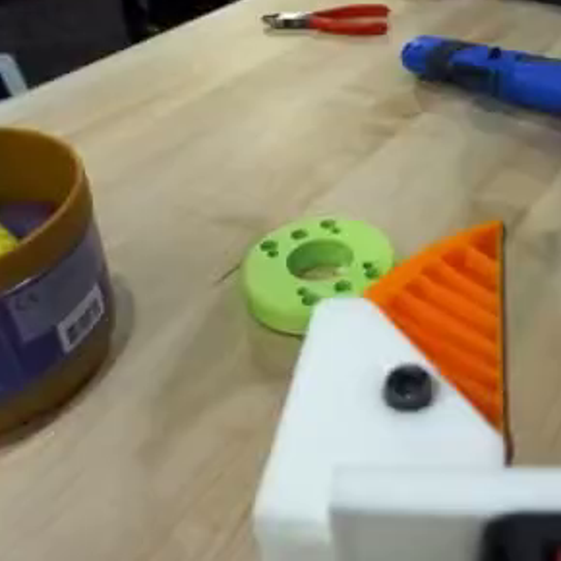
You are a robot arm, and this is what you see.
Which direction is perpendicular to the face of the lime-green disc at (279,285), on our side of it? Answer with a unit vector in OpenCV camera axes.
[-0.15, -0.75, -0.64]
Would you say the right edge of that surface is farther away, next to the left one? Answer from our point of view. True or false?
false
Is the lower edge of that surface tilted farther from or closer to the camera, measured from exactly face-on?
closer to the camera
